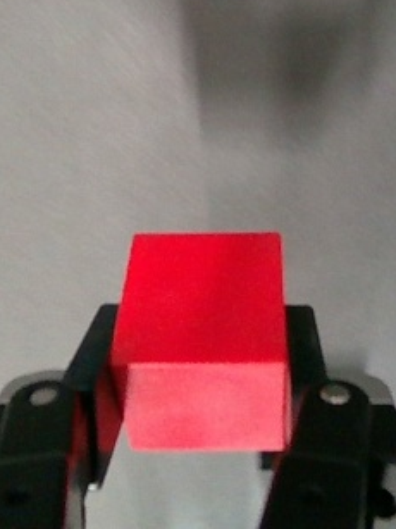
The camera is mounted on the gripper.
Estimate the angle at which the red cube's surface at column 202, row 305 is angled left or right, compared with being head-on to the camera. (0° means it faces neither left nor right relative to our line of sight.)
left by 5°
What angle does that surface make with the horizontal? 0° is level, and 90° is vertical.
88°
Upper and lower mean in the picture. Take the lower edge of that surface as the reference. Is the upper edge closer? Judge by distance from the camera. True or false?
false
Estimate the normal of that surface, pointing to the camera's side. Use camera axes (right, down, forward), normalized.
(-0.07, -0.67, -0.74)
